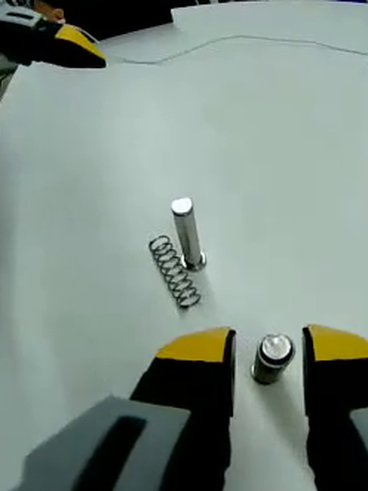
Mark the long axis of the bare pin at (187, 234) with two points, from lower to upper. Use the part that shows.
(195, 270) and (180, 198)
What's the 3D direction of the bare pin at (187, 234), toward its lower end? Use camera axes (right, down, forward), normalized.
(0.13, 0.55, 0.82)
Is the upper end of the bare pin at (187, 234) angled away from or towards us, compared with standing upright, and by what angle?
0 degrees
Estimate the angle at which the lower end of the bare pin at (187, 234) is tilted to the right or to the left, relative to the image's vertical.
to the right by 12 degrees
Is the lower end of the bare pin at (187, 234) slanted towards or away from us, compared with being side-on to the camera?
away from us
